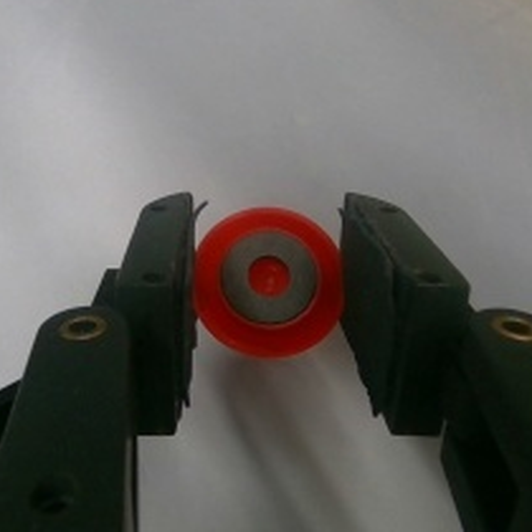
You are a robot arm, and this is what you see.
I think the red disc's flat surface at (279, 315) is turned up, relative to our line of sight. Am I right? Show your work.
Normal (right, down, forward): [0.11, 0.07, -0.99]
Result: No.
